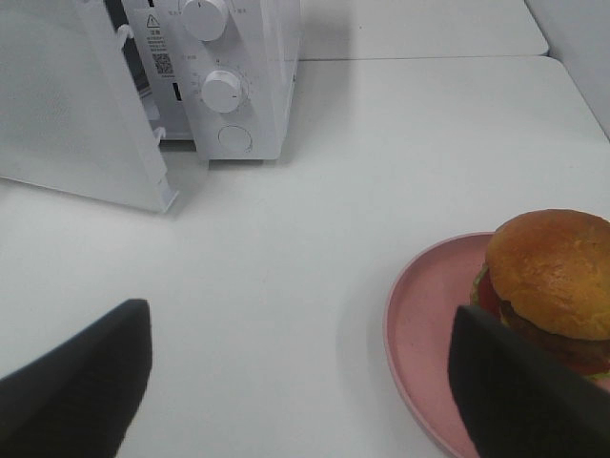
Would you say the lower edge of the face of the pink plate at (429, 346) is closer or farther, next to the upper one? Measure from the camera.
Closer
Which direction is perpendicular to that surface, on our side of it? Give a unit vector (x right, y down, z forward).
[-0.02, -0.65, -0.76]
